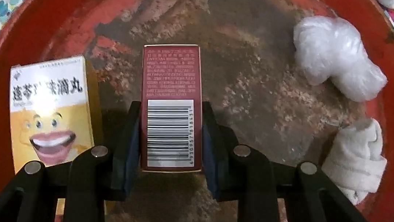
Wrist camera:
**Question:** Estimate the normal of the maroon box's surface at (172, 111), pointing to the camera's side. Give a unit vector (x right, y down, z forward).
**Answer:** x=0.14, y=-0.14, z=-0.98

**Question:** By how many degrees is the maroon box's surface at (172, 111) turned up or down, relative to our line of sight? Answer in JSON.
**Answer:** {"direction": "up", "degrees": 8}

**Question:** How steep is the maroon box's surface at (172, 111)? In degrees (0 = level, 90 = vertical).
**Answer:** 1 deg

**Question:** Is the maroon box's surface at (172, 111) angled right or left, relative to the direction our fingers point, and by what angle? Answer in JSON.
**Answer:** {"direction": "right", "degrees": 1}

